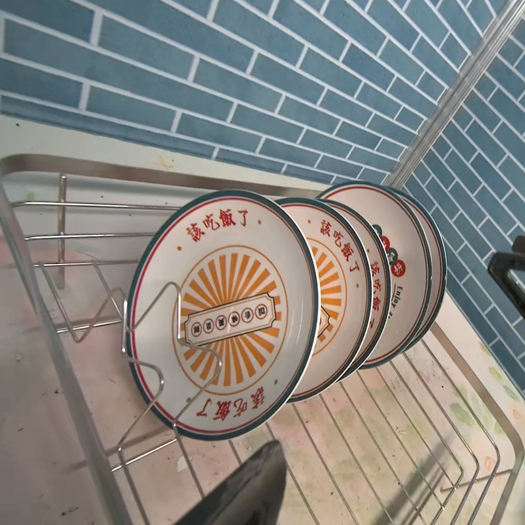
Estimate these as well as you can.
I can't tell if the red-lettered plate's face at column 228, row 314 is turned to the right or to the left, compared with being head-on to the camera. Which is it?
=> to the left
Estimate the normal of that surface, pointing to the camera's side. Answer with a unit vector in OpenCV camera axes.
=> x=-0.67, y=-0.14, z=-0.73
